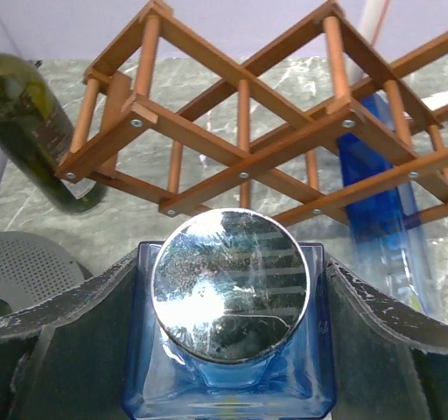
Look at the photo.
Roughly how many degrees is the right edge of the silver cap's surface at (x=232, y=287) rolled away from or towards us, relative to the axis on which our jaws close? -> 1 degree away
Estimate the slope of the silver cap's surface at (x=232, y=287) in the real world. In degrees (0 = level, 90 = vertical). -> 2 degrees
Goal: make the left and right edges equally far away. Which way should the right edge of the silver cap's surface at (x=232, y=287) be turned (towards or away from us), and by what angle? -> Turn it 2 degrees away from us
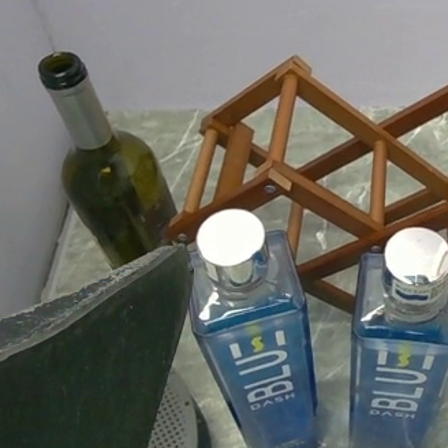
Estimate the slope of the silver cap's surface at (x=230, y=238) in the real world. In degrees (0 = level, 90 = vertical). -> 2 degrees
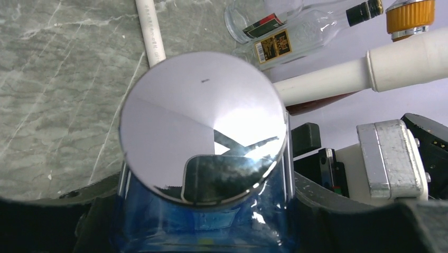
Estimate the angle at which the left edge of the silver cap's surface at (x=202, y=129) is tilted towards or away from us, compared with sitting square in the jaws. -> 1 degree towards
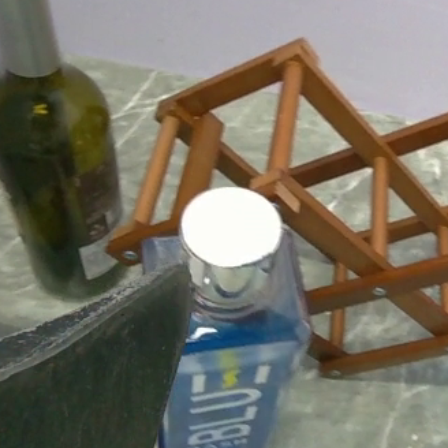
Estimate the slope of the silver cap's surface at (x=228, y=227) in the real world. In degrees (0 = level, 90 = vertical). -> 5 degrees
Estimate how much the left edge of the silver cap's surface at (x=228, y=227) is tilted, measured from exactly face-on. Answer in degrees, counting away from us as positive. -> 1
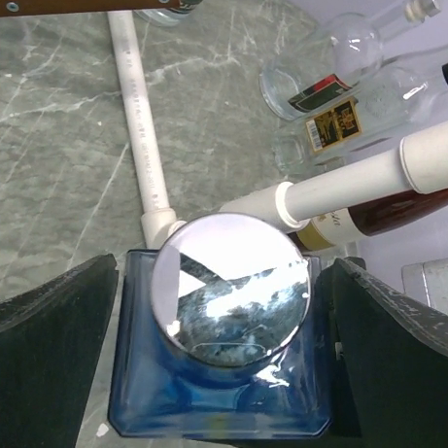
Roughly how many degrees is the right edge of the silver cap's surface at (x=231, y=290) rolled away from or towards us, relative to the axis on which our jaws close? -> 9 degrees away
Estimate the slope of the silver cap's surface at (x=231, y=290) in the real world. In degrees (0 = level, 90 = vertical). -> 35 degrees
